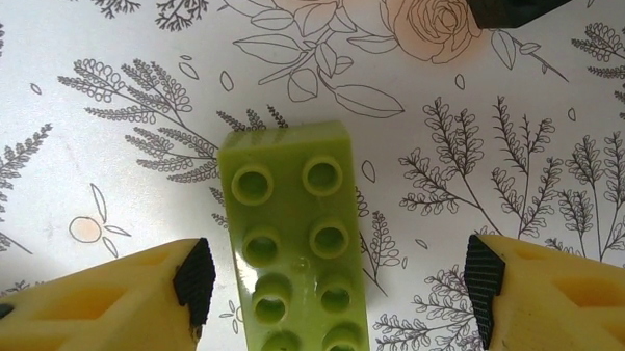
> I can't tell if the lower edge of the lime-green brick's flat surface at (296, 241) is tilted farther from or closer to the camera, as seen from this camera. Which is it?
farther
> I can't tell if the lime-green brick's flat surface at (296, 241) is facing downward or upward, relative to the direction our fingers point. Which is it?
up
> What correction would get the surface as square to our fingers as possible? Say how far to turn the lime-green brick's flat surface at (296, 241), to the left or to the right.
turn it 7 degrees left
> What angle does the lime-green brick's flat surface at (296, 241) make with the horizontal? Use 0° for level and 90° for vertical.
3 degrees
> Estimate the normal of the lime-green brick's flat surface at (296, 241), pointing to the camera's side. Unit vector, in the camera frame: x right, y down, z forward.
(0.08, 0.38, -0.92)
